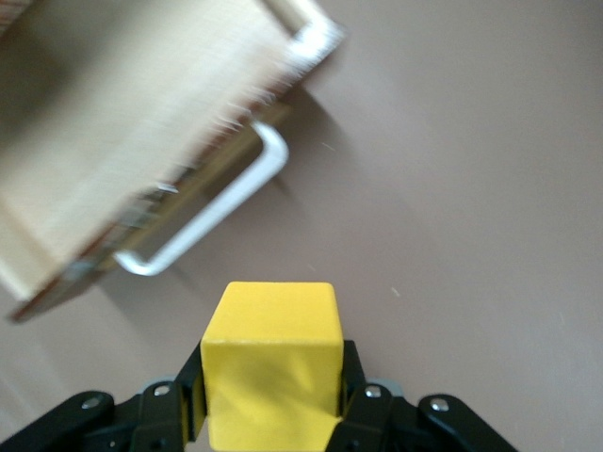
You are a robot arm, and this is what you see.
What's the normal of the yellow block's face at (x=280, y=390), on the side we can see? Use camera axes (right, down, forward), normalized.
(0.00, 0.23, -0.97)
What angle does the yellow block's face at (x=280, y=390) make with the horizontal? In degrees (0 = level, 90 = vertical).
10°.
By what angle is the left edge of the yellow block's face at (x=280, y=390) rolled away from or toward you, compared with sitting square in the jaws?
0°.
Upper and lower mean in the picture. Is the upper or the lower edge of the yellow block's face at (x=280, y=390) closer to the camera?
Upper.
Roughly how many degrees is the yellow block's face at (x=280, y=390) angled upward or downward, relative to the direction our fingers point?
7° down.
